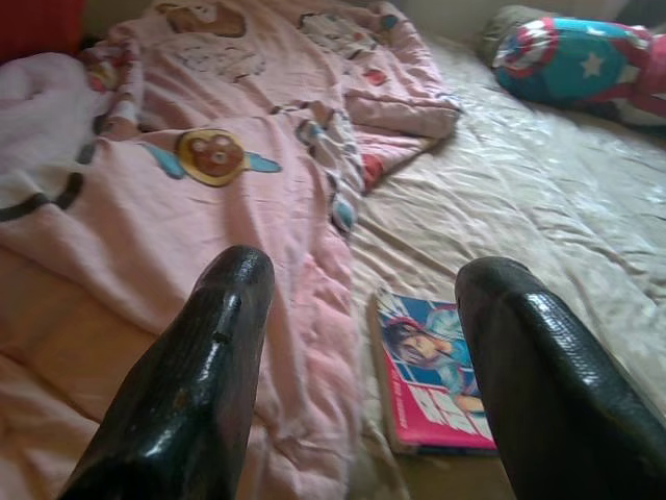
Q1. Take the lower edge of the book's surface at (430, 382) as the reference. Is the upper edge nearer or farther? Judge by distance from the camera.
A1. Farther

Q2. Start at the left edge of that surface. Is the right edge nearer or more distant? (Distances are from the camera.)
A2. More distant

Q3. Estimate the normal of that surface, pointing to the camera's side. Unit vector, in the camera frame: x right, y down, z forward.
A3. x=0.31, y=-0.70, z=-0.65

